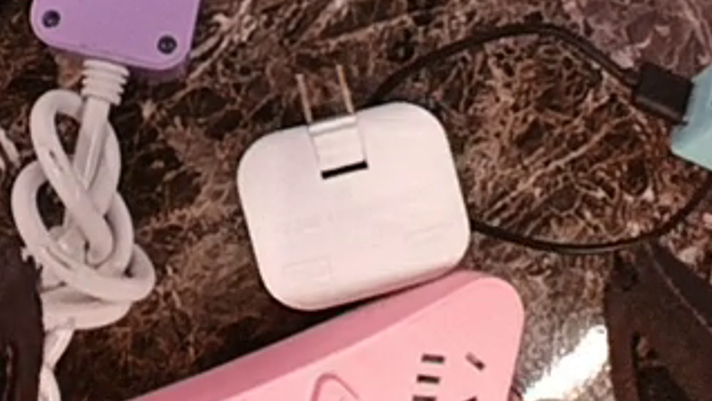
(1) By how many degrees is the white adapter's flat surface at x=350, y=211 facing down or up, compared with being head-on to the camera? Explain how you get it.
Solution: Normal (right, down, forward): (0.13, -0.03, -0.99)
Result: 1° up
